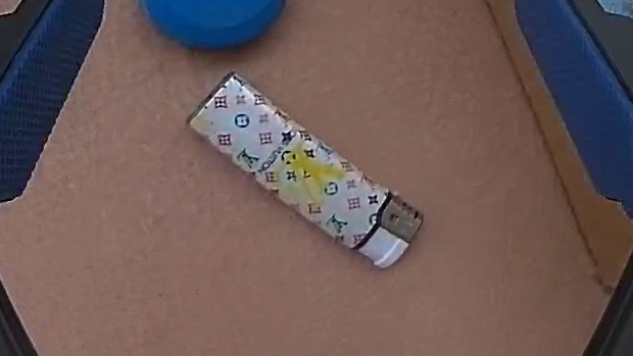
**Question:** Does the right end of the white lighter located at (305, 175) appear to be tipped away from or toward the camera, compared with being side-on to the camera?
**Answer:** Away from the camera.

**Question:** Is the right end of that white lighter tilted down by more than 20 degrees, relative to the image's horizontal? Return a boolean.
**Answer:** True

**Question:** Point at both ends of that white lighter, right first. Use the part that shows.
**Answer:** (407, 248) and (209, 95)

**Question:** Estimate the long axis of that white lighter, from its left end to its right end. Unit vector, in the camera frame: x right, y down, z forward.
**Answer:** x=0.75, y=0.62, z=0.23

